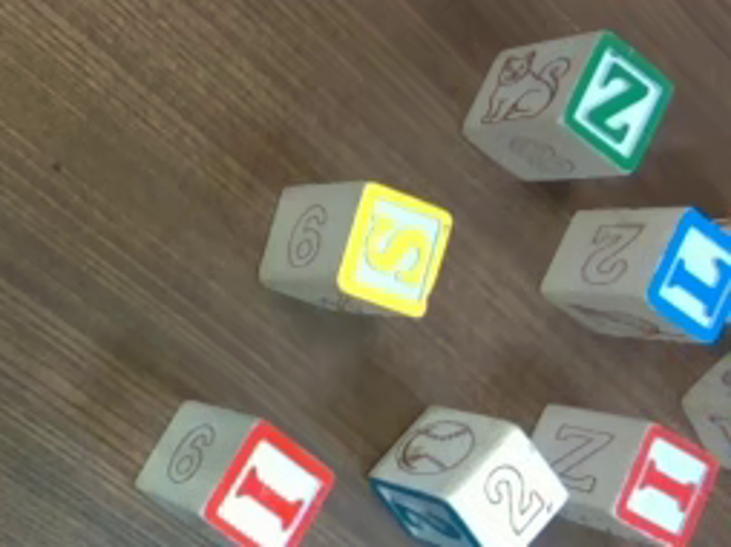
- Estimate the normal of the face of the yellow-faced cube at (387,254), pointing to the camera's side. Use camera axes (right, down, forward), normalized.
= x=0.69, y=0.03, z=-0.73
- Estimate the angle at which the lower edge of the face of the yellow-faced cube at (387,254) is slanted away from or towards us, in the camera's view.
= Away from us by 1 degree
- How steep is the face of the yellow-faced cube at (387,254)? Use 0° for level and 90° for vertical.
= 0 degrees
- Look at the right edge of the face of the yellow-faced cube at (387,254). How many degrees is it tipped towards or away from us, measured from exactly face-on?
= Away from us by 44 degrees
